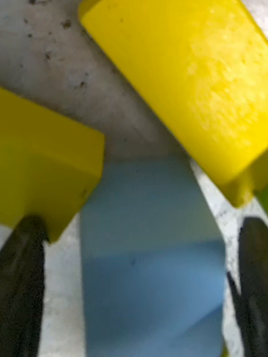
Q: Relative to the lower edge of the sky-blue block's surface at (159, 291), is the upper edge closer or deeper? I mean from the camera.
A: Closer
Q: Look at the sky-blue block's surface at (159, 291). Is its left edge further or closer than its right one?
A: Closer
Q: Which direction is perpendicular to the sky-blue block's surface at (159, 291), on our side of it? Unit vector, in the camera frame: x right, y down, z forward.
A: (0.09, 0.52, -0.85)
